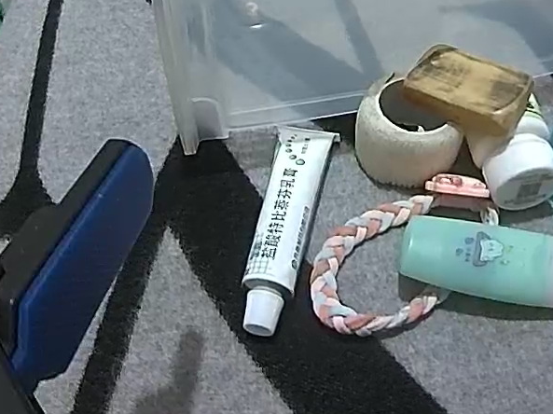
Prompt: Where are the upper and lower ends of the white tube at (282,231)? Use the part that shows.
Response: (310,126) and (254,335)

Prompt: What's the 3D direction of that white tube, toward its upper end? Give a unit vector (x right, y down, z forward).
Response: [0.23, -0.80, 0.55]

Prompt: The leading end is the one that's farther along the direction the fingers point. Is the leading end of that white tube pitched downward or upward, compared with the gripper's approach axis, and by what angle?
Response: up by 16 degrees

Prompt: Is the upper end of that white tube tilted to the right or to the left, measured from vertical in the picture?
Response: right

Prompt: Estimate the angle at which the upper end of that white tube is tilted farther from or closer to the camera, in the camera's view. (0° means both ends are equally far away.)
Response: farther by 33 degrees

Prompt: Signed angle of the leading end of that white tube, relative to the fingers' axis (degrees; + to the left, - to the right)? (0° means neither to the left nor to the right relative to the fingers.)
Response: -6

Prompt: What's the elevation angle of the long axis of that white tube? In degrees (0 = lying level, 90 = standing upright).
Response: 1 degree

